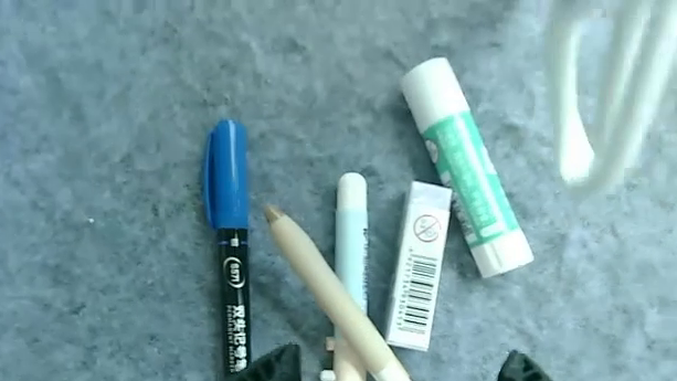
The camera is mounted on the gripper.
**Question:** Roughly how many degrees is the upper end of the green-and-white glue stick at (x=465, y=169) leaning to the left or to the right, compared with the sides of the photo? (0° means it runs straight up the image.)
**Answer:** 24 degrees left

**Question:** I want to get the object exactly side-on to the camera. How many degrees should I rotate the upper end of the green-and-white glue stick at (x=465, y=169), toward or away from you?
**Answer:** turn it 8 degrees toward me

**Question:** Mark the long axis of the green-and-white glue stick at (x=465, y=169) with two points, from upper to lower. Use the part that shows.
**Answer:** (x=418, y=65) and (x=511, y=270)

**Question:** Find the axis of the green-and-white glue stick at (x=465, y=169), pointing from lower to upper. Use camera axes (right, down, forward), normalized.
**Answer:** (-0.40, -0.90, 0.20)

